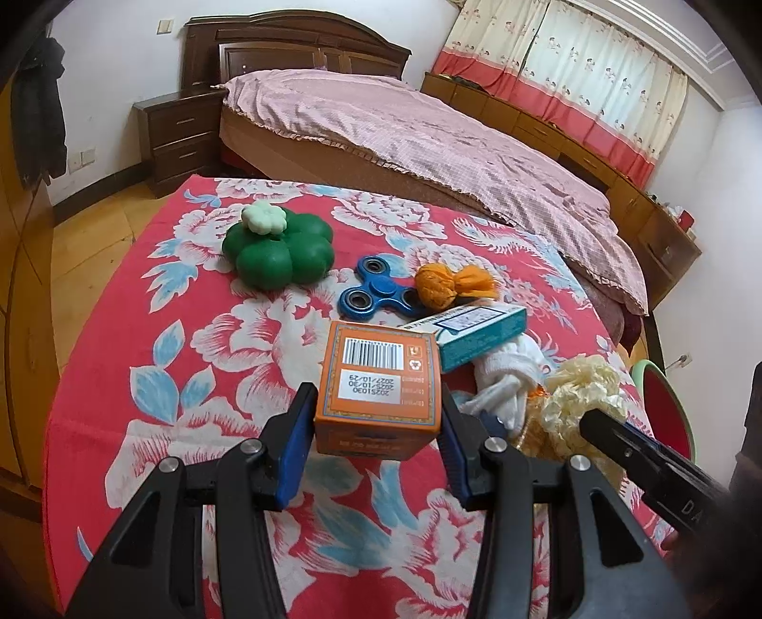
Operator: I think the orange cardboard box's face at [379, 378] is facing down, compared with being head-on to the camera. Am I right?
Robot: no
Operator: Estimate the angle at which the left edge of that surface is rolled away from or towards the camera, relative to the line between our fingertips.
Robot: 7° towards the camera
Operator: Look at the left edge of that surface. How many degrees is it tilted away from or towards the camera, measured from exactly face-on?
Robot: 9° towards the camera
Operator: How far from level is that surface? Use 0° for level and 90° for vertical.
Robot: 7°
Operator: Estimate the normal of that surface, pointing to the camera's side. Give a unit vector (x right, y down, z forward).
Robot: (0.15, -0.62, -0.77)
